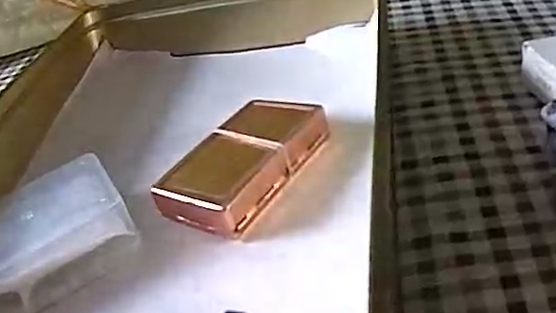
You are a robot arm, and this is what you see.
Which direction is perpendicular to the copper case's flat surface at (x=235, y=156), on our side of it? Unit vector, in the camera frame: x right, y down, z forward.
x=-0.23, y=-0.81, z=-0.54
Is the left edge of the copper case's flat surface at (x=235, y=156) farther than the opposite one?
Yes.
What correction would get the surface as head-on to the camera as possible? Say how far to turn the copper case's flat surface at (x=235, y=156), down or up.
Turn it 57° down.
